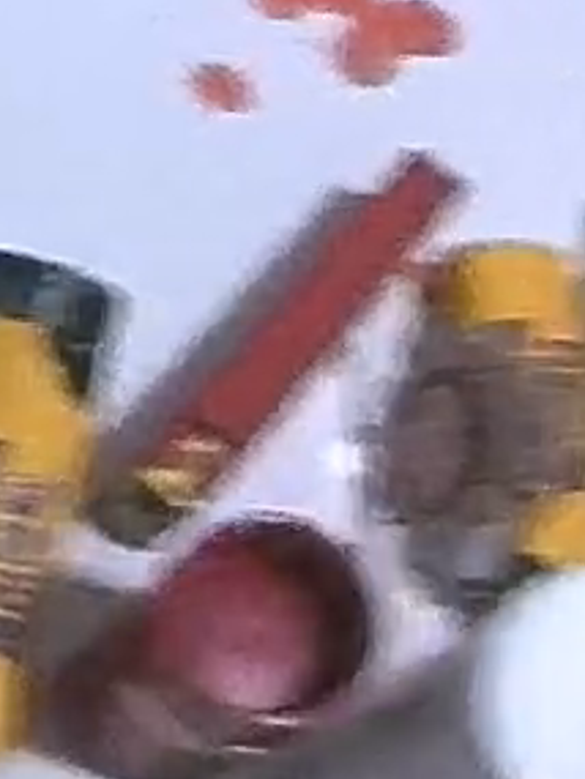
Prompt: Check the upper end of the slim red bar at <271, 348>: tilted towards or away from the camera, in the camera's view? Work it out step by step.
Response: Ends: upper <429, 154>; lower <105, 535>
Axis, lower to upper (right, down, forward): (0.52, -0.66, 0.54)
Result: Away.

